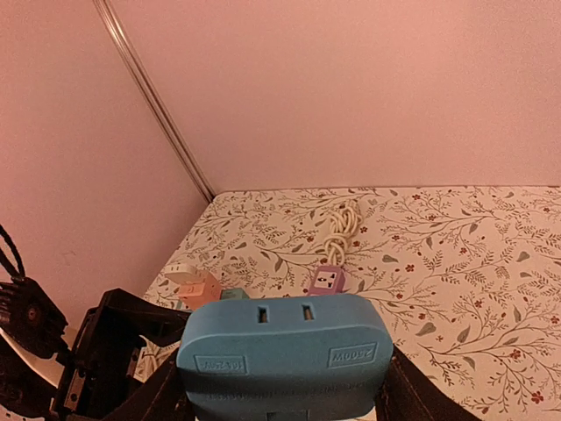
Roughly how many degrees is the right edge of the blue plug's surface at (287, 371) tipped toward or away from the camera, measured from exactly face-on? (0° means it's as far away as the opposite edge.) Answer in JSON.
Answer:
{"direction": "away", "degrees": 6}
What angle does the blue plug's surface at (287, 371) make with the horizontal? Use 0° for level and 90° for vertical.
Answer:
69°
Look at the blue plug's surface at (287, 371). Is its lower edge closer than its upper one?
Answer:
no
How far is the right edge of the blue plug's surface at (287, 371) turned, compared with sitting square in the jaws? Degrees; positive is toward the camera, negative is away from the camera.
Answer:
-3
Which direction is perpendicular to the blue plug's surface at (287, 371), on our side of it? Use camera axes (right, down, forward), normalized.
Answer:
(0.05, 0.26, -0.96)
